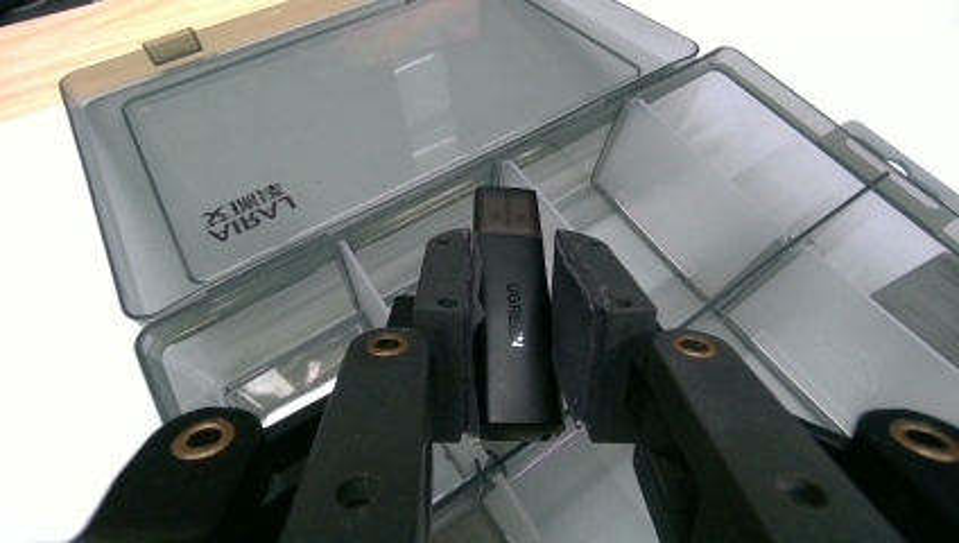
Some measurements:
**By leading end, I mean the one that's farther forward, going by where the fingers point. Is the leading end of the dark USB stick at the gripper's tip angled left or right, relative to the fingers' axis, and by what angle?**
2 deg left

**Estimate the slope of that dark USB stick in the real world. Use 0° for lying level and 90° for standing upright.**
10 deg

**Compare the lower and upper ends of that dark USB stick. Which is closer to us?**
lower

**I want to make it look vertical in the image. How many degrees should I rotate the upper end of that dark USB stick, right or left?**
turn it 5 deg right

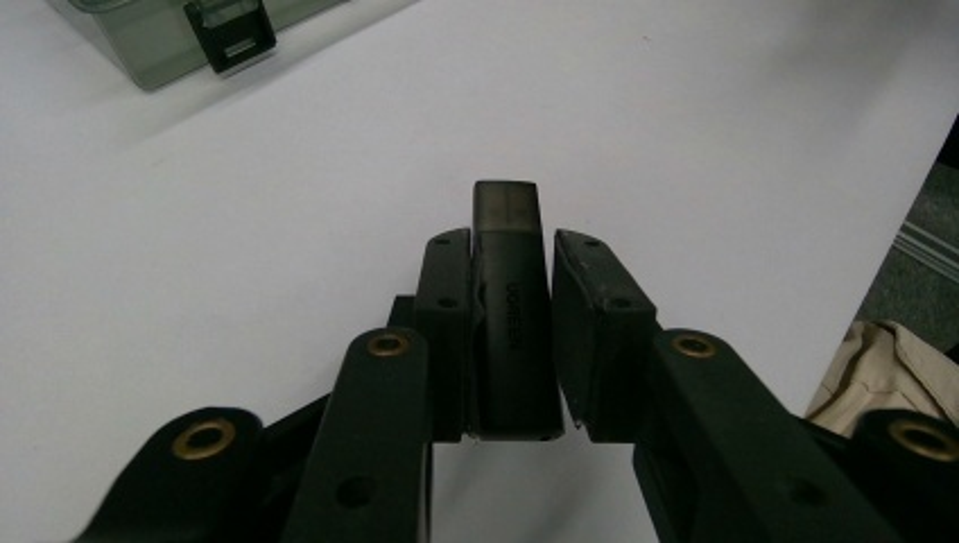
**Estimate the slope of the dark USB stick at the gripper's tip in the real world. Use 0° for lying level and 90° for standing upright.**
1 deg

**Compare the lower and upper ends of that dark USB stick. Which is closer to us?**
lower

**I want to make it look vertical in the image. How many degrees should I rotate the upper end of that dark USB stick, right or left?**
turn it 2 deg right

